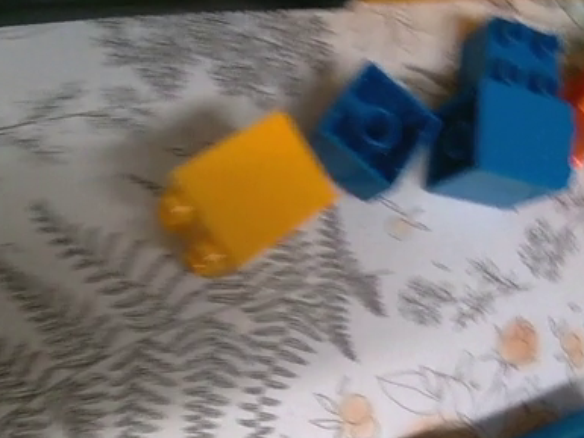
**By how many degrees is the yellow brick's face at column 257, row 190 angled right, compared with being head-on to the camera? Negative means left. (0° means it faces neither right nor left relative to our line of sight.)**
16

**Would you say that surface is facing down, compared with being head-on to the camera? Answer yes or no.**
No

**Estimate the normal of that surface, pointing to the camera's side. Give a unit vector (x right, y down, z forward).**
[0.33, -0.20, -0.92]

